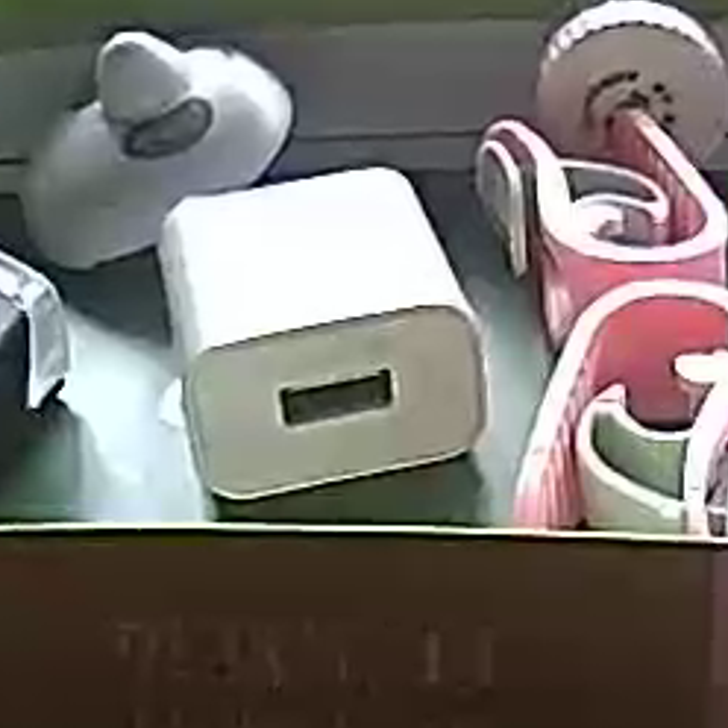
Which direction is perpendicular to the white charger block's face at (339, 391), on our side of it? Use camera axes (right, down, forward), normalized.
[0.17, 0.42, -0.89]
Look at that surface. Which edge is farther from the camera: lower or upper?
lower
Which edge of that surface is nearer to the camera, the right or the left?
left
